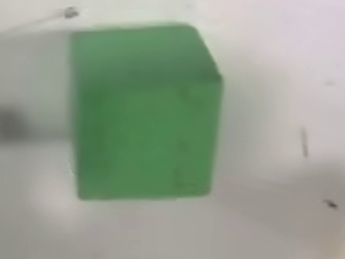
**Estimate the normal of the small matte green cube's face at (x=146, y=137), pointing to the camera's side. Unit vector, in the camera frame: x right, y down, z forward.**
x=0.14, y=0.53, z=-0.84

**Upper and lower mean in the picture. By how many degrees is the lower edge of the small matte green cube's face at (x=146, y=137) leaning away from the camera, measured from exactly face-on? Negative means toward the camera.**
33

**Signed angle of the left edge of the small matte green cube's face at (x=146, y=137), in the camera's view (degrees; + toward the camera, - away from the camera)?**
8

